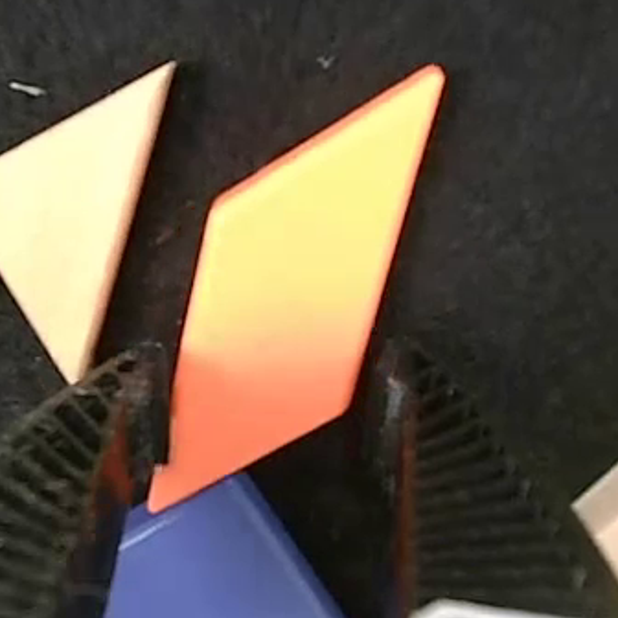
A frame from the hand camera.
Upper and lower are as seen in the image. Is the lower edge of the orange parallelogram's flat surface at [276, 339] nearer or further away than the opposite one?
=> Further away
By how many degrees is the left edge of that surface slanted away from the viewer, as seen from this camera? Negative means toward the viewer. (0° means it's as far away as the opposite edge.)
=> -5
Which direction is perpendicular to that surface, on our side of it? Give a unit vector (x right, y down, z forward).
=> x=0.12, y=0.31, z=-0.94
